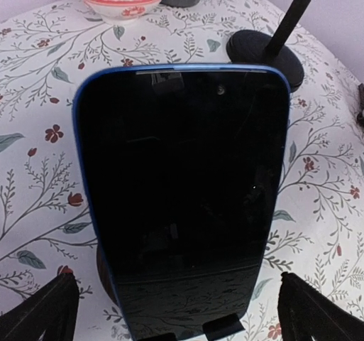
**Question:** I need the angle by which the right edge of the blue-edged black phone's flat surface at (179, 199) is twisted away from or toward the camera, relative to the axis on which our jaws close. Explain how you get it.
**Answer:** Normal (right, down, forward): (0.32, 0.40, -0.86)
Line between the fingertips: (1.00, 0.00, 0.02)
Result: Away by 18°.

